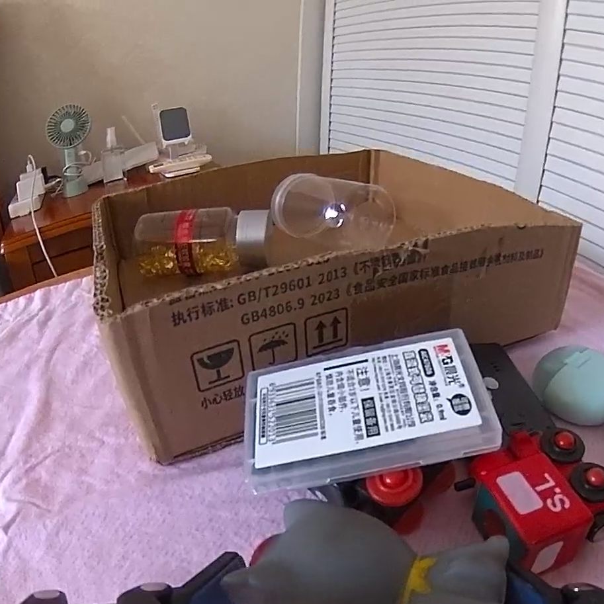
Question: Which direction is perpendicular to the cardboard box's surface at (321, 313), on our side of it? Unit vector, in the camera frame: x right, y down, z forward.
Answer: [0.40, 0.40, -0.82]

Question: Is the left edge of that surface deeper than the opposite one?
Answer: no

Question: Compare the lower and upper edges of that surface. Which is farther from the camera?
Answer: lower

